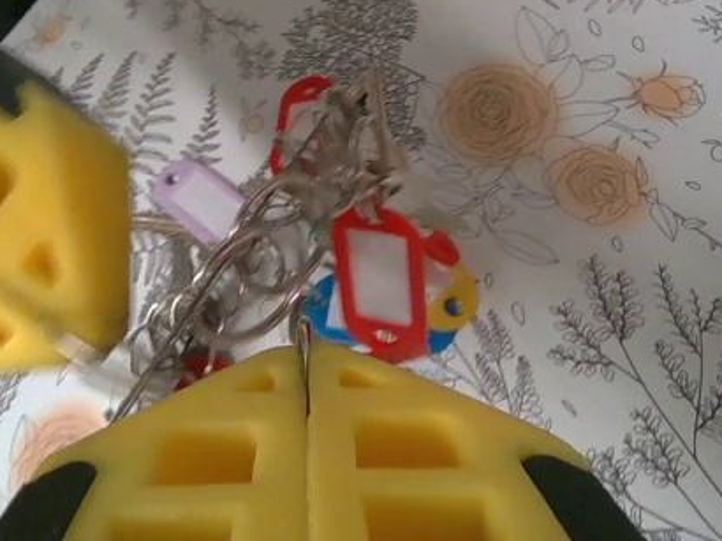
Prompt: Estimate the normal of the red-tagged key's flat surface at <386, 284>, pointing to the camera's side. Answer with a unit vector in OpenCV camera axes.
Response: (-0.37, 0.51, -0.78)

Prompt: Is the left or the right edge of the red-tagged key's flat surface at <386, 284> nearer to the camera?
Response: right

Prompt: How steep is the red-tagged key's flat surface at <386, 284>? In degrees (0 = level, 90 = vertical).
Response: 46°

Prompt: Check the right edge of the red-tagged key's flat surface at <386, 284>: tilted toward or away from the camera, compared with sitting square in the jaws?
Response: toward

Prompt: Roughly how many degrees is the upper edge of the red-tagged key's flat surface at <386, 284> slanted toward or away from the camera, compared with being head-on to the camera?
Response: toward by 34°

